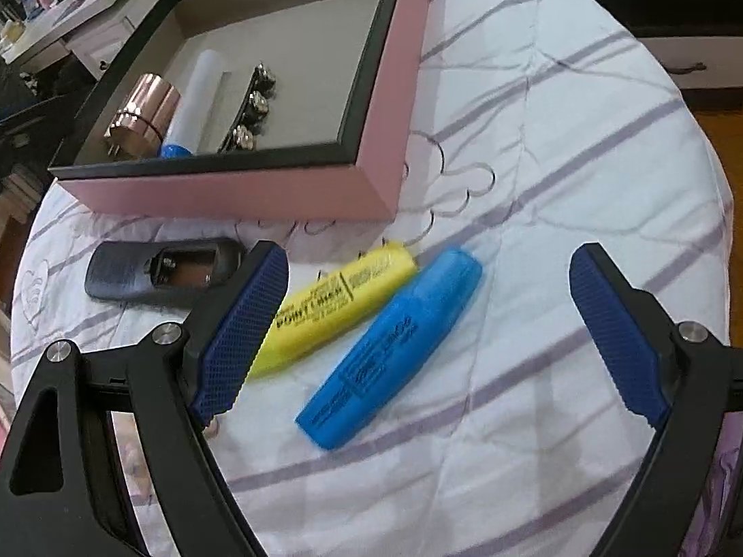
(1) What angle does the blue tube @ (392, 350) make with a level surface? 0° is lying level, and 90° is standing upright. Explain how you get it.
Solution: Ends: upper (468, 254); lower (312, 440)
Axis, lower to upper (right, down, forward): [0.63, -0.77, 0.02]
Up: [-0.35, -0.33, -0.87]
Result: 1 degree.
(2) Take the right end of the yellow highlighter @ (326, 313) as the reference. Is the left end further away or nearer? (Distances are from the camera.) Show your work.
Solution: Ends: left (242, 370); right (408, 251)
Axis, right to left (right, down, forward): [-0.79, 0.61, 0.08]
Result: Further away.
